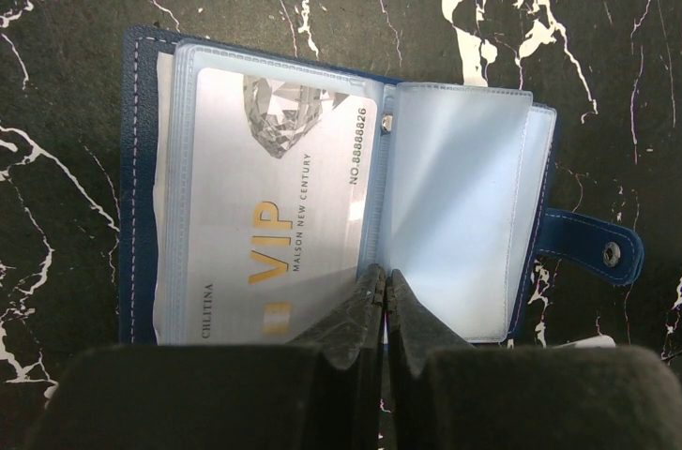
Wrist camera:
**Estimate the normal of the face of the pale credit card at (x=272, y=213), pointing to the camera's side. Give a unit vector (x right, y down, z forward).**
(0.21, 0.17, -0.96)

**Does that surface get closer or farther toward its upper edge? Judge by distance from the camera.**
closer

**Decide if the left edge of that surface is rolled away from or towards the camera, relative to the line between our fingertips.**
towards the camera

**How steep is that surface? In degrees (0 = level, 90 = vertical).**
5°

